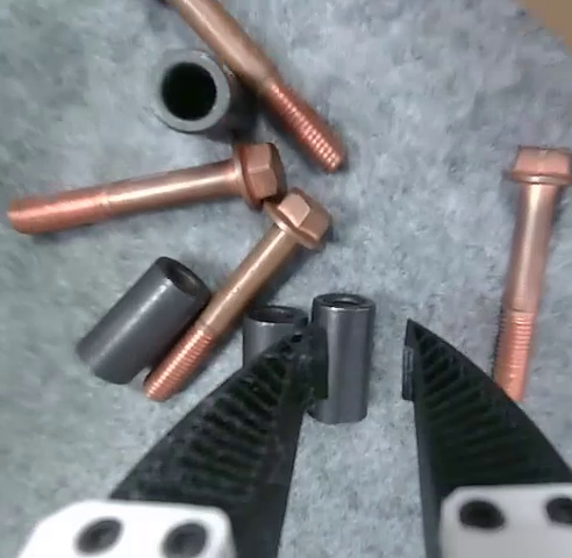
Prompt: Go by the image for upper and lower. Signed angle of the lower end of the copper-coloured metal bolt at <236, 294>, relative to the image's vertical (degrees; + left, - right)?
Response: 39

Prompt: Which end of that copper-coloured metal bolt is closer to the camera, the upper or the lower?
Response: upper

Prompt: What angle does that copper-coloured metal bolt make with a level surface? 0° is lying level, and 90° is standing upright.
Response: 4 degrees

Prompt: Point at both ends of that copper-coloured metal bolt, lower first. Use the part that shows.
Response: <152, 399> and <313, 199>

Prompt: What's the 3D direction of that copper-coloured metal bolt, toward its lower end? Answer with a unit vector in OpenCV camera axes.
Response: (-0.60, 0.74, 0.31)

